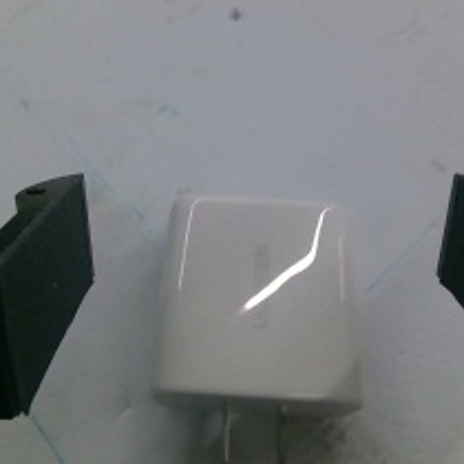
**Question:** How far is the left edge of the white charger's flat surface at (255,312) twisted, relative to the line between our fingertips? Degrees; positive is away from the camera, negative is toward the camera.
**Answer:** -2

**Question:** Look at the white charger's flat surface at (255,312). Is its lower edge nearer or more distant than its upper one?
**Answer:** nearer

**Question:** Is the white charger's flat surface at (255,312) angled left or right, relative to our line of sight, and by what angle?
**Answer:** 5° right

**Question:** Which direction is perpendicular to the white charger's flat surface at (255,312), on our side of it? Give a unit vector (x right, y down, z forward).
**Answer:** x=0.04, y=-0.47, z=-0.88

